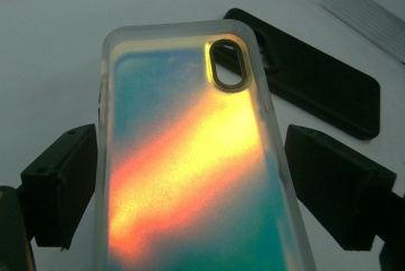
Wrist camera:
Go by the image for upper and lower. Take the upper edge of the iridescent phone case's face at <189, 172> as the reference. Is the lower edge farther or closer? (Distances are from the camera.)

closer

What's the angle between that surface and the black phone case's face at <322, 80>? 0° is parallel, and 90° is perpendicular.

10°

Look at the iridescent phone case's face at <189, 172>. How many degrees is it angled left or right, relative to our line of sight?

right by 6°

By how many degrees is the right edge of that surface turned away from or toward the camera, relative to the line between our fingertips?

away by 1°

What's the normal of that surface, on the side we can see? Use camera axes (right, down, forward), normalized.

(0.15, -0.42, -0.90)

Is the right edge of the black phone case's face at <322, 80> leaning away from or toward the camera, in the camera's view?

away

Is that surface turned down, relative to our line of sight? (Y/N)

N

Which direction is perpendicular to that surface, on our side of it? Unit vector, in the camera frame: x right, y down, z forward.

(0.32, -0.45, -0.84)

